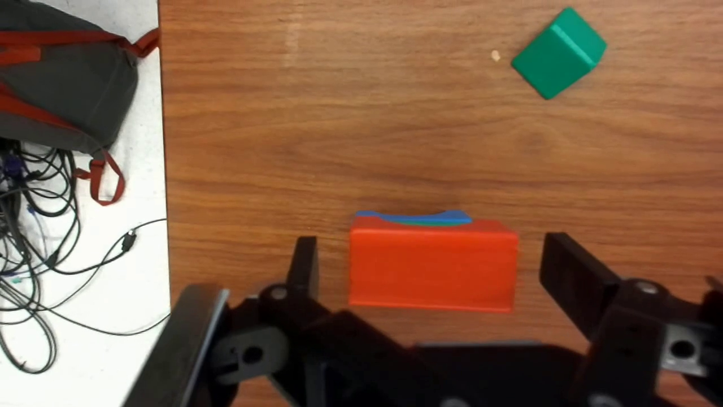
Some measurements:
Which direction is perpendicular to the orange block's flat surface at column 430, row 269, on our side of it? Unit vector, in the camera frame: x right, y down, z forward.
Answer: (-0.23, 0.09, -0.97)
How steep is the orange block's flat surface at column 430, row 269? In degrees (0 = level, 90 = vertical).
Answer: 8°
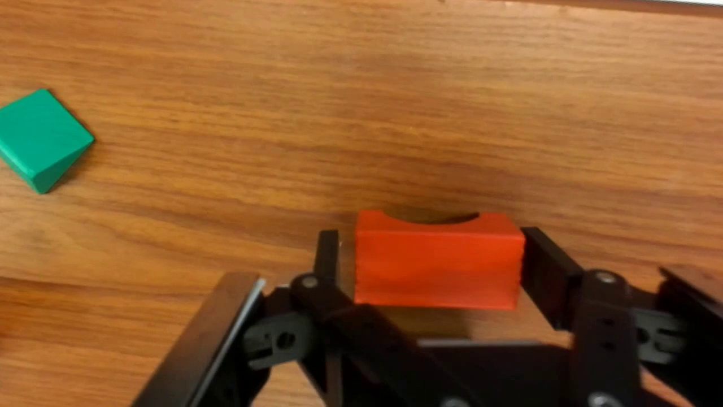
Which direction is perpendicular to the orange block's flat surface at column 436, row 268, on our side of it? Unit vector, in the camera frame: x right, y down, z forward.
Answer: (-0.04, 0.21, -0.98)
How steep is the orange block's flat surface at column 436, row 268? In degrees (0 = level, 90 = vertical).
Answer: 3°
